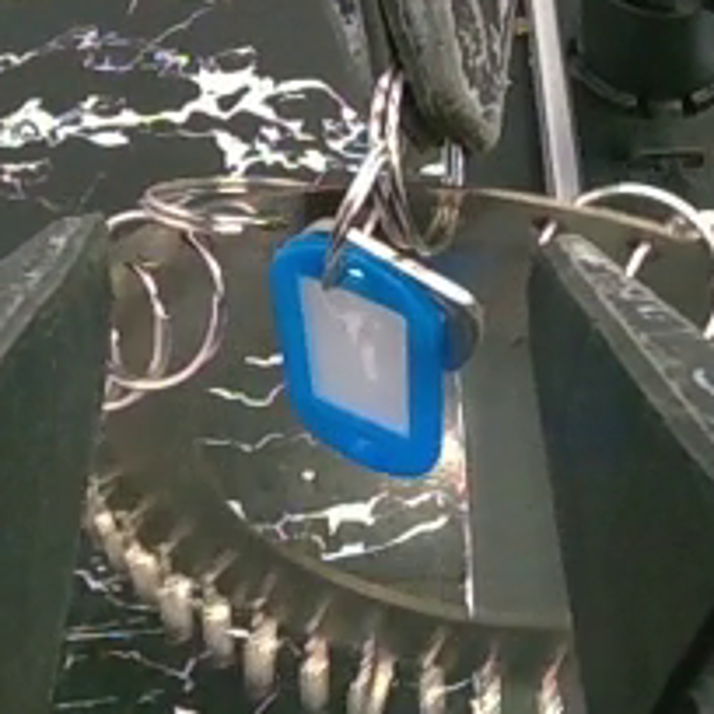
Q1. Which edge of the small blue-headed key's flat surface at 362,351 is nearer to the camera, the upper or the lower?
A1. Upper

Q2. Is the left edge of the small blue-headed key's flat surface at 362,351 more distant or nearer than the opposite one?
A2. More distant

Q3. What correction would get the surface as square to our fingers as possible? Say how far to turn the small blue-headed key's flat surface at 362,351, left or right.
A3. Turn it right by 32 deg

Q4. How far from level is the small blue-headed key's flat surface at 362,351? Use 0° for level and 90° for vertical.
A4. 77 deg

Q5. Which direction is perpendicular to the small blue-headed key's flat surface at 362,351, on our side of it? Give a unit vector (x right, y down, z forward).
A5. [-0.51, 0.64, -0.58]

